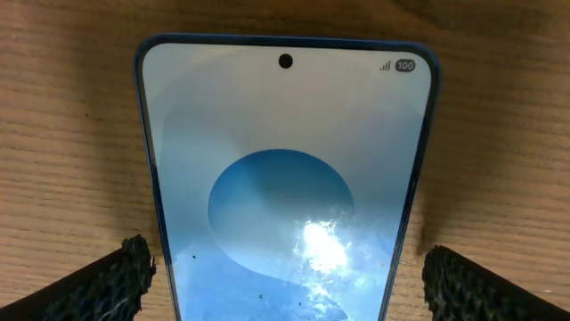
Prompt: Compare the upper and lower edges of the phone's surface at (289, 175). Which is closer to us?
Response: The upper edge

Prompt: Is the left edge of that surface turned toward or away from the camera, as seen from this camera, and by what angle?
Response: 0 deg

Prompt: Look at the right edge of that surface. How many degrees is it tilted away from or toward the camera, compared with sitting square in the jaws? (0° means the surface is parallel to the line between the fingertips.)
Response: 0 deg

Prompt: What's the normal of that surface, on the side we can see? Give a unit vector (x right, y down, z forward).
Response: (-0.01, 0.38, -0.93)

